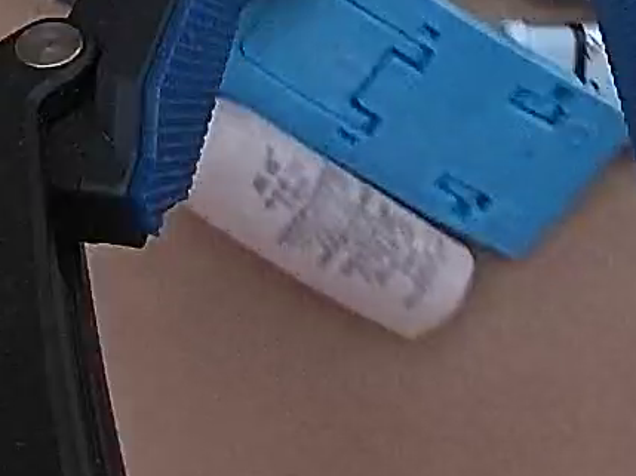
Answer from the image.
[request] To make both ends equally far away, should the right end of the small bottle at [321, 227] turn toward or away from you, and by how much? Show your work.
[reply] Ends: right [459, 311]; left [190, 133]
Axis, left to right (right, down, forward): (0.79, 0.56, 0.25)
Result: Turn it 15° toward me.
